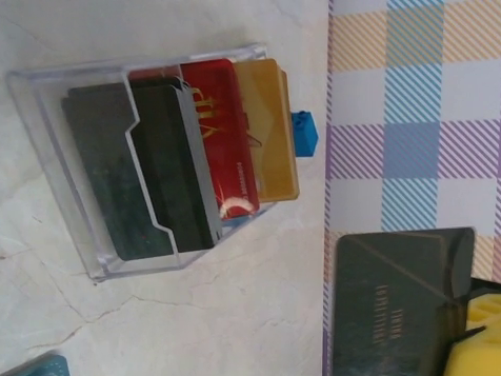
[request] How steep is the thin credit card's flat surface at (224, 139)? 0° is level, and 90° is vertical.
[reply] 50 deg
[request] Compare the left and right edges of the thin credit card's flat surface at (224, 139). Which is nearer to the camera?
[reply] left
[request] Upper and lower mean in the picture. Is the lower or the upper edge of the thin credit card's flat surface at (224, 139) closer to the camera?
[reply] upper
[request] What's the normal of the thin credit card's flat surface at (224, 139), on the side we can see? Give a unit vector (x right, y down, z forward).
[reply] x=0.25, y=0.25, z=-0.94
